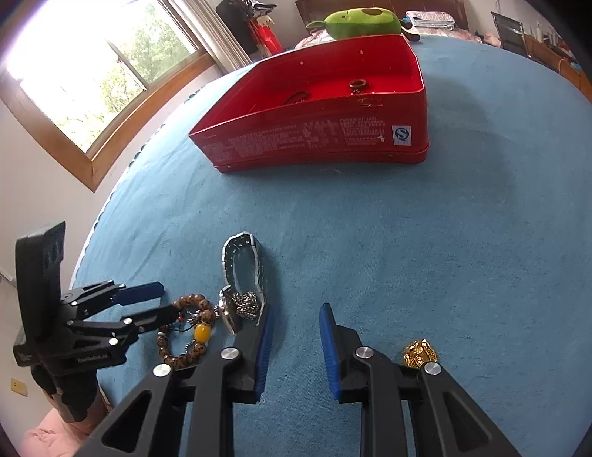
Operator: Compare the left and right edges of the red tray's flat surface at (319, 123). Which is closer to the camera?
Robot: right
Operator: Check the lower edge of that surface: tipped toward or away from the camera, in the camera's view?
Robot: away
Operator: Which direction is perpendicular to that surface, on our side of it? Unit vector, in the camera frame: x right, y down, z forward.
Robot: [-0.30, 0.84, -0.45]
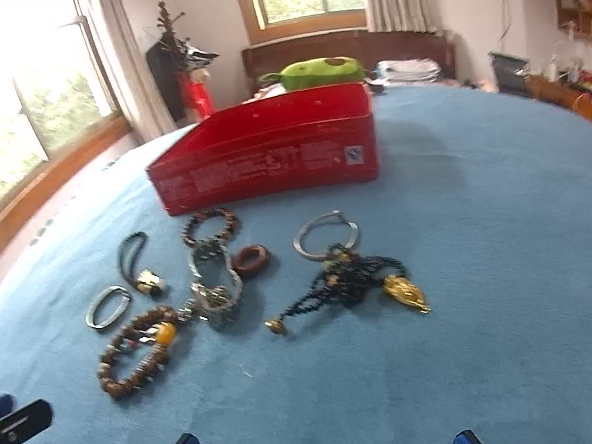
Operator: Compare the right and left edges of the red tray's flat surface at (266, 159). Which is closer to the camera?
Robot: right
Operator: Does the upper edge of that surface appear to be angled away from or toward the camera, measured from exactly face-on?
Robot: toward
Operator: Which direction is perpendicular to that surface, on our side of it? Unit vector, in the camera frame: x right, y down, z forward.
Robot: [-0.13, 0.54, -0.83]
